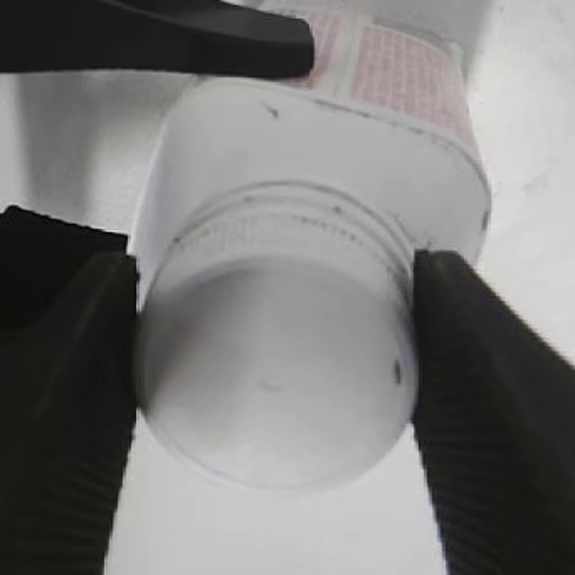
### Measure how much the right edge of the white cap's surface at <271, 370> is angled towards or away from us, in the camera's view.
9° towards

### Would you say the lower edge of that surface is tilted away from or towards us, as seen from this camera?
Away

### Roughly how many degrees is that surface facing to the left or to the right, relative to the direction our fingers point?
8° left

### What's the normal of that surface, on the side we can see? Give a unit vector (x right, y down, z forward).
x=-0.11, y=0.40, z=-0.91

